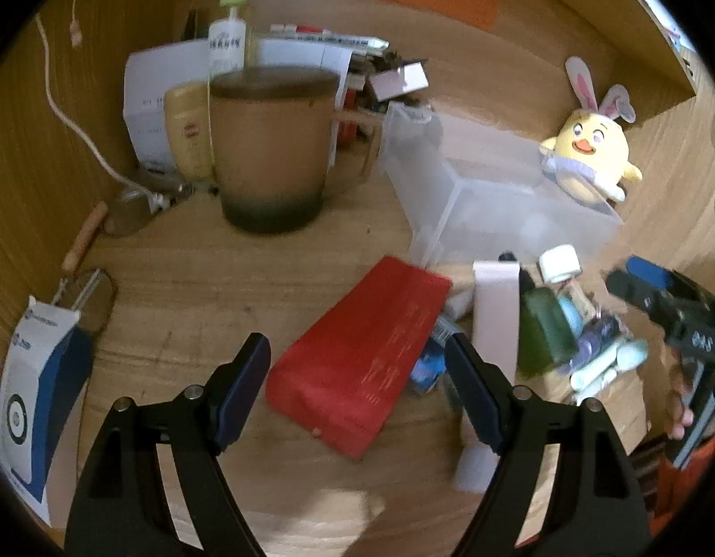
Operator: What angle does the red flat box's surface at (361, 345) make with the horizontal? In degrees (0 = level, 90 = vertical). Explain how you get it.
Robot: Normal (right, down, forward): (0.16, -0.79, -0.60)
Up: (0.15, -0.63, -0.77)
Result: 13°
